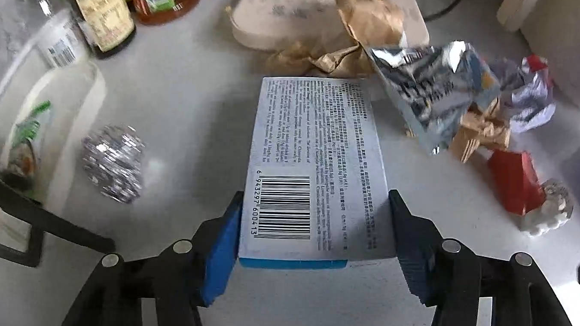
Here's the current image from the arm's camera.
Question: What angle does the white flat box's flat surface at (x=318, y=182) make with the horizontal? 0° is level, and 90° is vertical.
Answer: 6 degrees.

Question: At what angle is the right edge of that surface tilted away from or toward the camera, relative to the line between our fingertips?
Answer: Away by 3 degrees.

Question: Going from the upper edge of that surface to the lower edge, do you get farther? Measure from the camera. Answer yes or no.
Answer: No.

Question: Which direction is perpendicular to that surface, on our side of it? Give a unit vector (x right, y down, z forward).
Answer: [-0.01, -0.51, -0.86]

